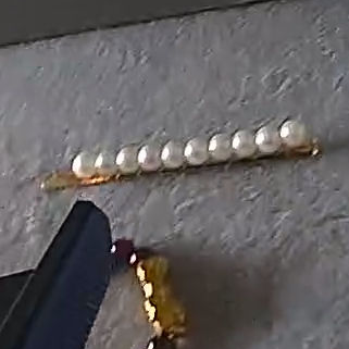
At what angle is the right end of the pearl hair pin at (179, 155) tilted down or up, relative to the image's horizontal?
up by 8°
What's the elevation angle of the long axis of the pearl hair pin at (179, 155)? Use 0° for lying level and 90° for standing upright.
0°
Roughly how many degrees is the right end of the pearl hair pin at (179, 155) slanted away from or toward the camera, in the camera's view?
toward by 18°
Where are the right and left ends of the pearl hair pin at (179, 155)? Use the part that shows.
(317, 134) and (41, 173)
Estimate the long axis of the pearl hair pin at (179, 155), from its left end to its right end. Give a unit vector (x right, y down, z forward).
[0.94, -0.13, -0.30]
